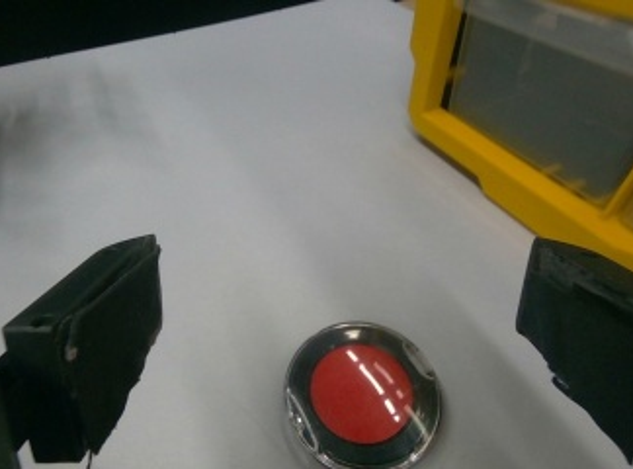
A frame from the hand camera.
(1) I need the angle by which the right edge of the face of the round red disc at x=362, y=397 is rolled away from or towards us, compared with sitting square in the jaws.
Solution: 3° towards us.
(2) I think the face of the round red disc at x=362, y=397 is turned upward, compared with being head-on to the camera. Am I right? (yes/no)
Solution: Yes.
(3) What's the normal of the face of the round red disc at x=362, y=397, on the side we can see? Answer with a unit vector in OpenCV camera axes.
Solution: (-0.01, -0.68, -0.74)
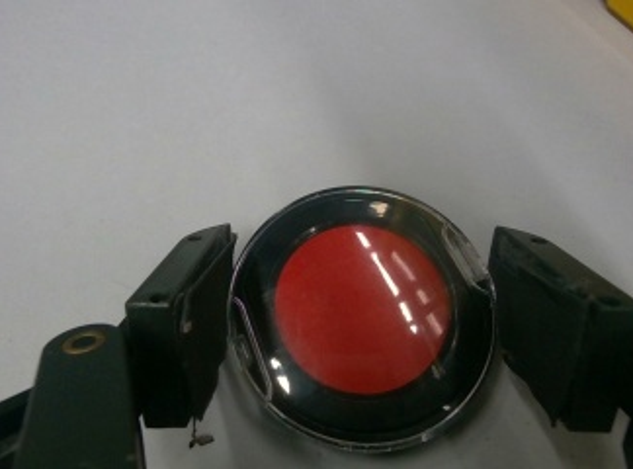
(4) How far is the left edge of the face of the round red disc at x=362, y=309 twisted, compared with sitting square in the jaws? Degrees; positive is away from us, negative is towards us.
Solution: 2
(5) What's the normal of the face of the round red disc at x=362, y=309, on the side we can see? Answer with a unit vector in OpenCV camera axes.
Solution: (-0.02, -0.44, -0.90)
